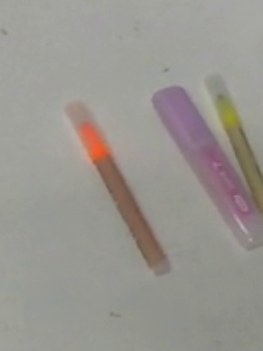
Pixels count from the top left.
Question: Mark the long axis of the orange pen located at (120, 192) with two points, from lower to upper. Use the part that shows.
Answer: (164, 273) and (73, 103)

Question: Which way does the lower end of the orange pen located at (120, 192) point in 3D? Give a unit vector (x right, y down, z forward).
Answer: [0.40, 0.83, -0.40]

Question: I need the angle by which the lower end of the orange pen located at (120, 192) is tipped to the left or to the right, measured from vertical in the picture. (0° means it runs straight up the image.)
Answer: 28° right

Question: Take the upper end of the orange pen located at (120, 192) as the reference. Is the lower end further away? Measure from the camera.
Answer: nope

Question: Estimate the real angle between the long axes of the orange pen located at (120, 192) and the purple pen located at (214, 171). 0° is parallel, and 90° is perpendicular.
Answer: 6°

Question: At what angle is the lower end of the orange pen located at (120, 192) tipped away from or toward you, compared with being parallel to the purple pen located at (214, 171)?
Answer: 4° toward

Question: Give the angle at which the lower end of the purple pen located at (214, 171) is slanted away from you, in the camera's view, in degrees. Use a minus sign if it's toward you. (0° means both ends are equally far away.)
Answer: -17

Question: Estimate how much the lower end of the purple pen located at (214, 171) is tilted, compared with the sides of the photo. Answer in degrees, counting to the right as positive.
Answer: 32

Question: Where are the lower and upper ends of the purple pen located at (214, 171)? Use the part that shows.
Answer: (260, 245) and (163, 89)

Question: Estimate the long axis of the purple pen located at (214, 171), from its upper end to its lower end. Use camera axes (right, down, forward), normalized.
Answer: [0.47, 0.82, -0.33]

